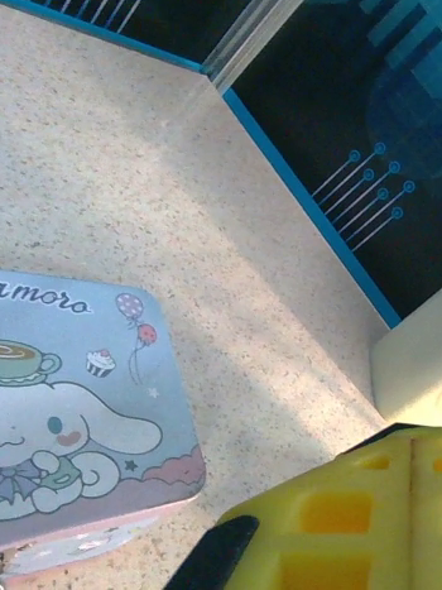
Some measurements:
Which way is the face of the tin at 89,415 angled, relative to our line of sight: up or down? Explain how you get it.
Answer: Normal (right, down, forward): [0.56, -0.56, -0.61]
Result: up
